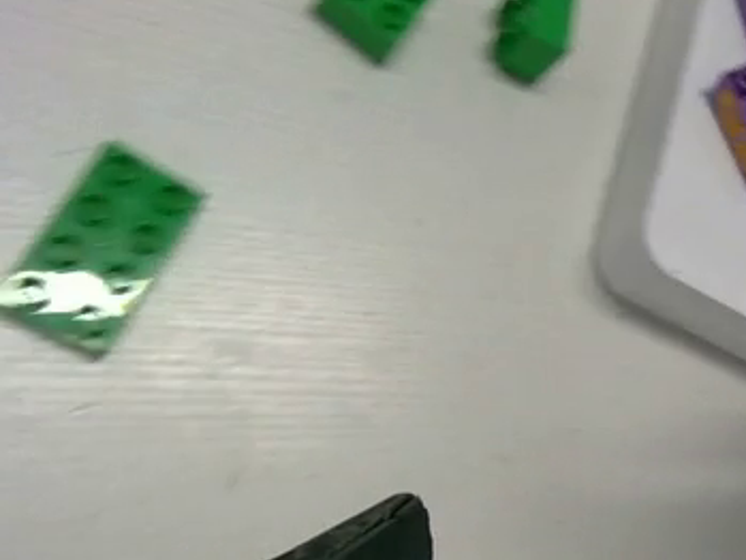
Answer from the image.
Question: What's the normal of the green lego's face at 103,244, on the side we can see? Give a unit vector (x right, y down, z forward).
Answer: x=0.31, y=-0.21, z=-0.93

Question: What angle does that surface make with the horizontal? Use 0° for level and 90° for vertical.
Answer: 2°

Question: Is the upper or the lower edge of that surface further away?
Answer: the upper edge

